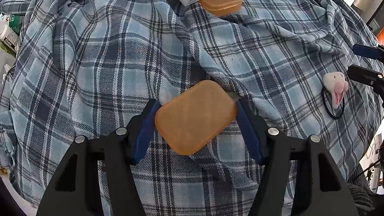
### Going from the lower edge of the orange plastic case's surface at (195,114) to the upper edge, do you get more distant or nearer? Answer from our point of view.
More distant.

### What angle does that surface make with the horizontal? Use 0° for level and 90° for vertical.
8°.

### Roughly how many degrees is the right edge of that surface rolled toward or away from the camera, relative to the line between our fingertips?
5° away from the camera.

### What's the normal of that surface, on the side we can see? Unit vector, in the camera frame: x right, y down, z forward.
x=0.07, y=-0.38, z=-0.92

